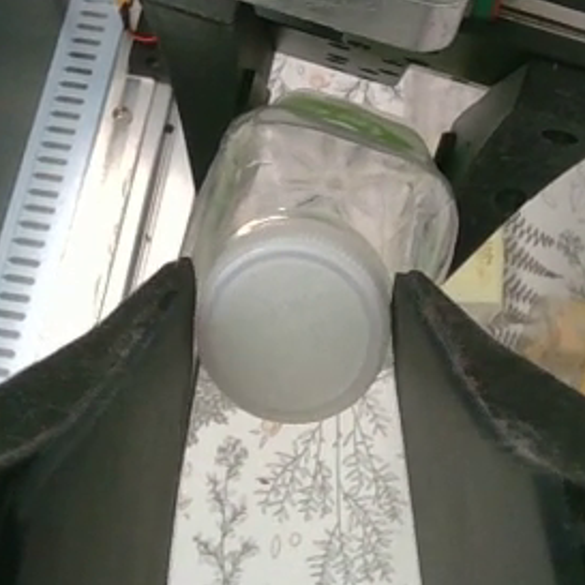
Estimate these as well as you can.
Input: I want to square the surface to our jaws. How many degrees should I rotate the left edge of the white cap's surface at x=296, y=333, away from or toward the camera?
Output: turn it toward the camera by 1 degree
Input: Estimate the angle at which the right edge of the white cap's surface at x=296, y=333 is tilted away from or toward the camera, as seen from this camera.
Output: toward by 1 degree
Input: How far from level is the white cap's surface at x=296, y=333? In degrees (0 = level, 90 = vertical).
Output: 33 degrees
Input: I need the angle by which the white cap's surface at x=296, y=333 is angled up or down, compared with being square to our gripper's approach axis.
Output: up by 39 degrees
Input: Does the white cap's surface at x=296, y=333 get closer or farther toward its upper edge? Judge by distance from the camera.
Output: closer
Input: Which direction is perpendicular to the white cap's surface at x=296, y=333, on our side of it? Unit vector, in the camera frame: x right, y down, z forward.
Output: x=-0.03, y=0.32, z=-0.95
